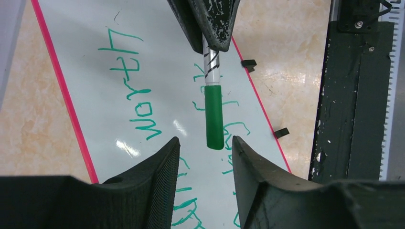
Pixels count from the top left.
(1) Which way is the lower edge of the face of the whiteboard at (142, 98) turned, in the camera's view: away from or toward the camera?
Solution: toward
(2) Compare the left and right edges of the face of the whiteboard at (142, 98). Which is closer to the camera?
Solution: left
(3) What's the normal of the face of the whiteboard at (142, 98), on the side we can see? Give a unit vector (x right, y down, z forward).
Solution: x=0.54, y=-0.31, z=-0.79
